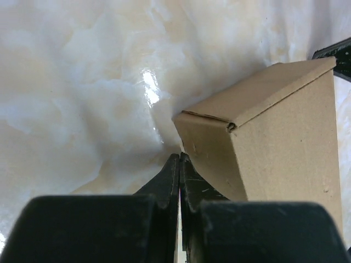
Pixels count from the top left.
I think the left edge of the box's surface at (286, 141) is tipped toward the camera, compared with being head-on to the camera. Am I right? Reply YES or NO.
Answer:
YES
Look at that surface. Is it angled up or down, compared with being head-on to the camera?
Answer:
down
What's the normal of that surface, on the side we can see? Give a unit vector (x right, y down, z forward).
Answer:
[0.47, 0.18, -0.86]
